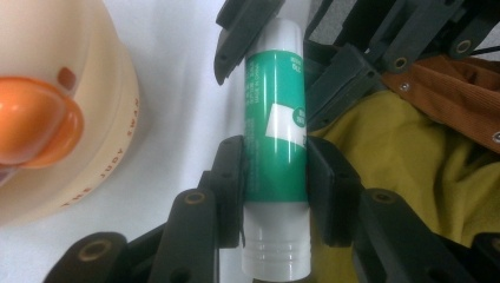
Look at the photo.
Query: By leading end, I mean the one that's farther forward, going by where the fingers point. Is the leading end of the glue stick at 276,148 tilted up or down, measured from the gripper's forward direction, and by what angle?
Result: 64° up
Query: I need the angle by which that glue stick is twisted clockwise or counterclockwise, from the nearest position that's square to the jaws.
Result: 0°
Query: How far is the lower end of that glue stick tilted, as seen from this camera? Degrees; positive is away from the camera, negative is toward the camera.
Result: -9
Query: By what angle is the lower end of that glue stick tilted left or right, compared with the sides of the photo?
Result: 1° right
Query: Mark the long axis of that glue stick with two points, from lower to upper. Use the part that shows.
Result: 278,281 and 274,18
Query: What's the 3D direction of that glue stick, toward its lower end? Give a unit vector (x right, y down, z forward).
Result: (0.00, 0.99, -0.16)
